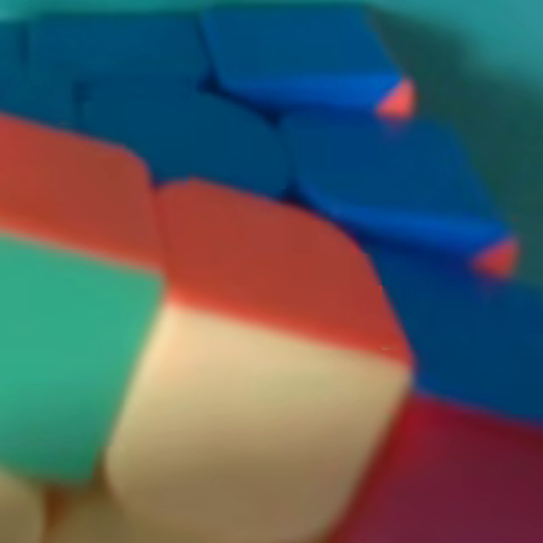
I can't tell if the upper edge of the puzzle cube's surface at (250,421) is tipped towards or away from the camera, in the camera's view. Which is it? towards
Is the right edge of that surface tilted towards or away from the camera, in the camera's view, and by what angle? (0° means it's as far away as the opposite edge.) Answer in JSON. {"direction": "away", "degrees": 7}
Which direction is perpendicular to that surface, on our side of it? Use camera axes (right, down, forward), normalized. (0.13, 0.47, -0.87)
